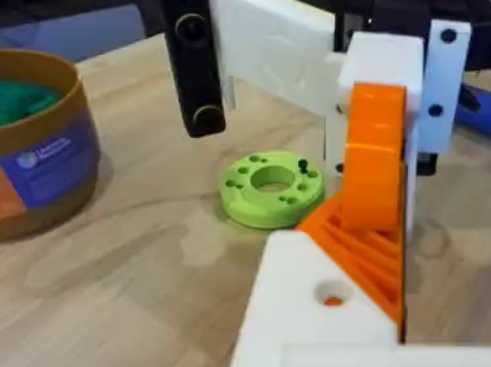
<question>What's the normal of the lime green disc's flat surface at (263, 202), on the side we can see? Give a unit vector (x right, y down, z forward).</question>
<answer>[-0.11, -0.77, -0.63]</answer>
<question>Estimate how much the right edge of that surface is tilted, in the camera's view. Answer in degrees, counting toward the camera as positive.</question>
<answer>8</answer>
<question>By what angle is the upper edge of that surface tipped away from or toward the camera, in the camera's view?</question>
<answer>48° away from the camera</answer>
